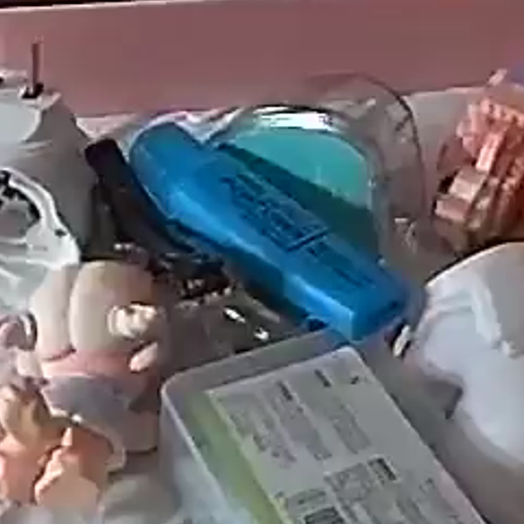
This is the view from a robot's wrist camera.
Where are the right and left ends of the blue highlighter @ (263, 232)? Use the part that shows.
(395, 327) and (132, 133)
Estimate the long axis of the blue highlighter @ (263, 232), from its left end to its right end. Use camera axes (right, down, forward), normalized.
(0.64, 0.50, -0.59)
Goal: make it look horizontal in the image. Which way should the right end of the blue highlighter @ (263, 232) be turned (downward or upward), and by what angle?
turn it up by 36 deg
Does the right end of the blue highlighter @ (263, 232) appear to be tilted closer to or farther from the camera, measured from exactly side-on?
closer
